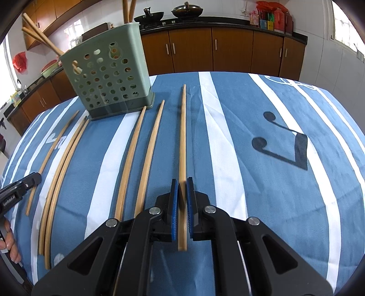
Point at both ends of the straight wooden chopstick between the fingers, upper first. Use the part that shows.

x=183, y=84 and x=181, y=251

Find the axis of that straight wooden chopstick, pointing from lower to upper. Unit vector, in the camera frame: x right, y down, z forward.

x=0.01, y=-0.77, z=0.64

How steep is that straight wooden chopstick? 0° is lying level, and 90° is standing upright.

0°.

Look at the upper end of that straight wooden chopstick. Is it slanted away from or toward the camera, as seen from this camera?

Away from the camera.

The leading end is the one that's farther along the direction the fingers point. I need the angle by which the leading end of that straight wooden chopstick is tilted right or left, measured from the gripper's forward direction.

1° right.

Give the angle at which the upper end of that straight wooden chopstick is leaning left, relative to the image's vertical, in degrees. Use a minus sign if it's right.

-1

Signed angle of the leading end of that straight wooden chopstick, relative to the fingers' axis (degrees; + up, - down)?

35

